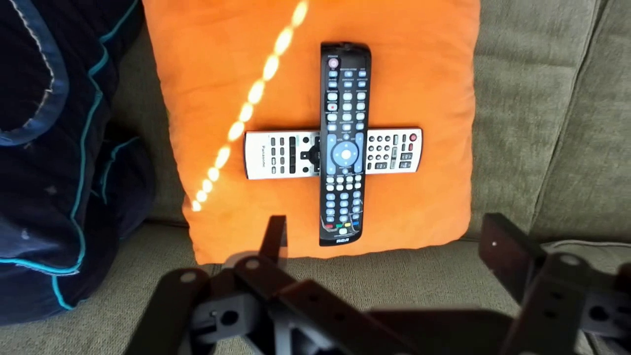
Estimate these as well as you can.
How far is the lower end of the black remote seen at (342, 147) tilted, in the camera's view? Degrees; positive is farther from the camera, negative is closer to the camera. 19
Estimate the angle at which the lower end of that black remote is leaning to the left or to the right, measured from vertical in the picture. 1° to the left
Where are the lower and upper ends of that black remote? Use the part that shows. (340, 246) and (344, 42)
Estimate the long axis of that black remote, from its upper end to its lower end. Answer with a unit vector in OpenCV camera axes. (0.01, 0.93, 0.37)
